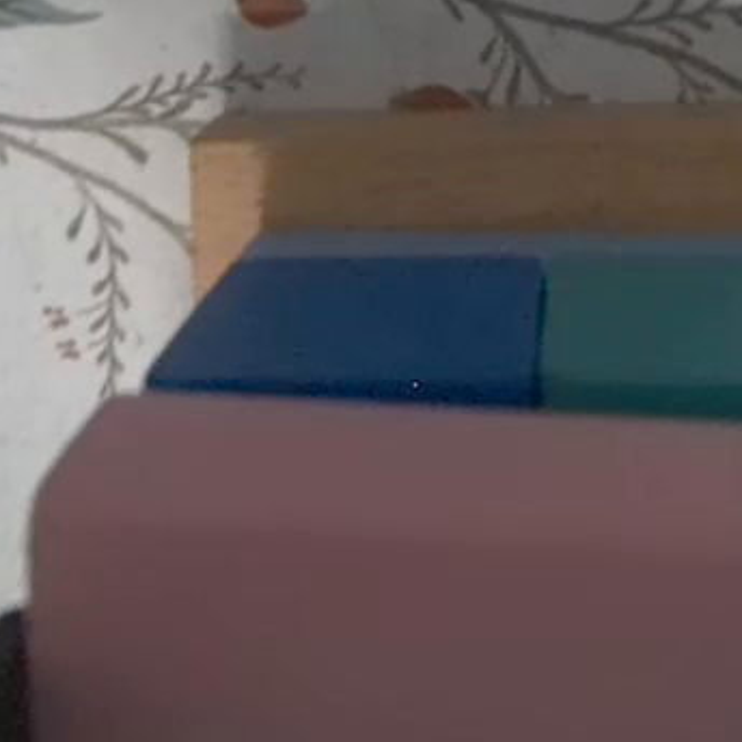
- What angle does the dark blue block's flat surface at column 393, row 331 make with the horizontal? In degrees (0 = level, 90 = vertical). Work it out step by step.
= Normal (right, down, forward): (-0.04, -0.93, -0.37)
Up: (-0.14, 0.35, -0.93)
Result: 89 degrees
